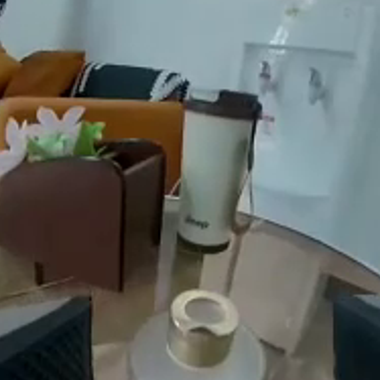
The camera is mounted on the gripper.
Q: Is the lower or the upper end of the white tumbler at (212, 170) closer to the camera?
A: The upper end
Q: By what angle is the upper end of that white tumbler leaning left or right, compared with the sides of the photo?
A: Right by 8 deg
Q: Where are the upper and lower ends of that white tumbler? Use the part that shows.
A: (224, 89) and (201, 251)
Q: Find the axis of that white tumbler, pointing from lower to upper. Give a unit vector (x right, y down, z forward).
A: [0.10, -0.91, -0.40]
